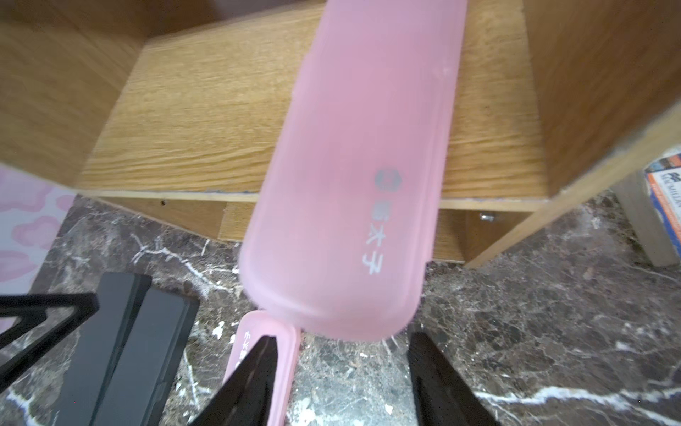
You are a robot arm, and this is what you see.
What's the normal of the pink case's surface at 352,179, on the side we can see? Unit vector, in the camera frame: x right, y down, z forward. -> (-0.24, -0.32, -0.91)
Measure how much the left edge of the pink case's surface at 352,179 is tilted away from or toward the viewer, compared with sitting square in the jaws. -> away from the viewer by 15°
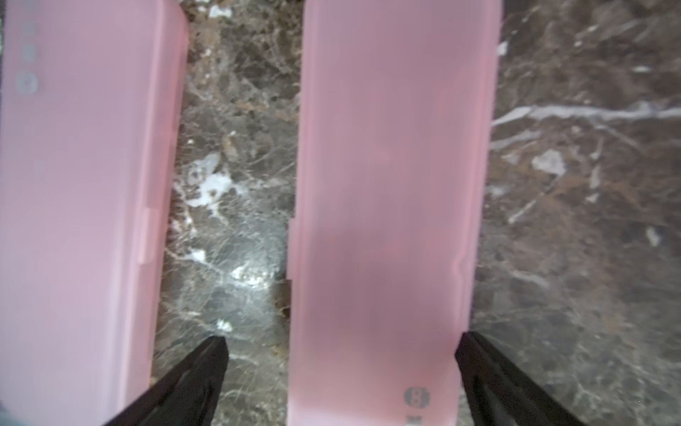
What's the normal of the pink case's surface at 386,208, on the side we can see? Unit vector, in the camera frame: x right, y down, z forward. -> (-0.09, 0.08, -0.99)
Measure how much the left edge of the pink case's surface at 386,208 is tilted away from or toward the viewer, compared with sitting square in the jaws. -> away from the viewer by 5°
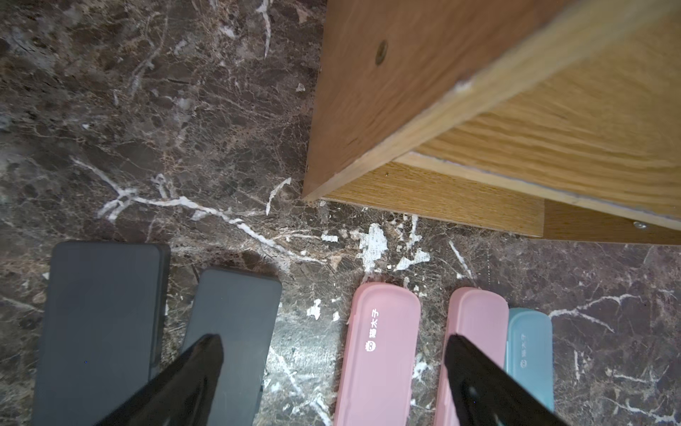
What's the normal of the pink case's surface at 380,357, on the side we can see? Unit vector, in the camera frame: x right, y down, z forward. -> (0.31, -0.04, -0.95)
